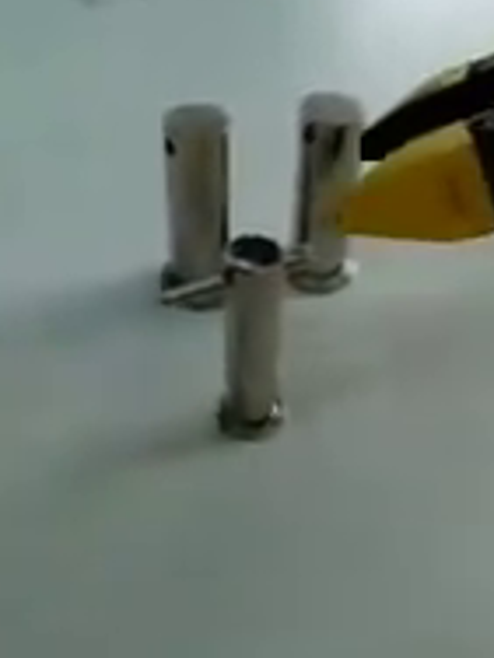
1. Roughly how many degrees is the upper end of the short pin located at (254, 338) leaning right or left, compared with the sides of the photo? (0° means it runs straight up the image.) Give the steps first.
Ends: upper (258, 235); lower (250, 439)
Result: Right by 3 degrees.
